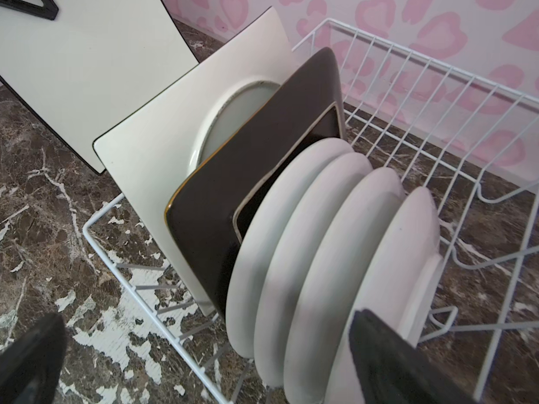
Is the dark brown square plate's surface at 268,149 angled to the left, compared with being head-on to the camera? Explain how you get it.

Normal (right, down, forward): [0.62, 0.02, -0.79]
Result: No.

